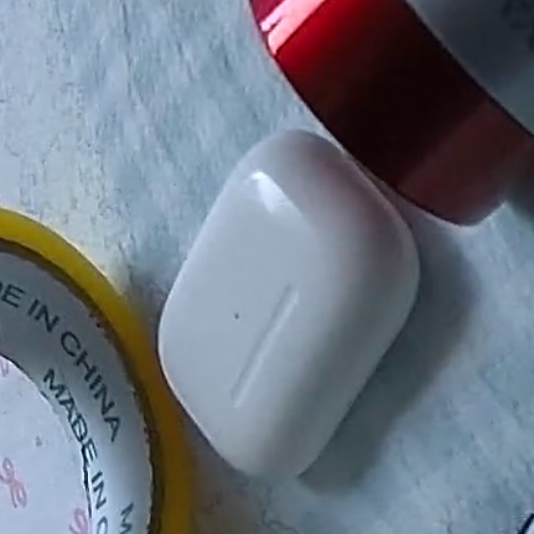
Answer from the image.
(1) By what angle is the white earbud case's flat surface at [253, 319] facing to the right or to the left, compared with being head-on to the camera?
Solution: left by 42°
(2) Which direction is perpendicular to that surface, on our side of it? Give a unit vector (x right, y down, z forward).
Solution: [-0.66, 0.01, -0.75]
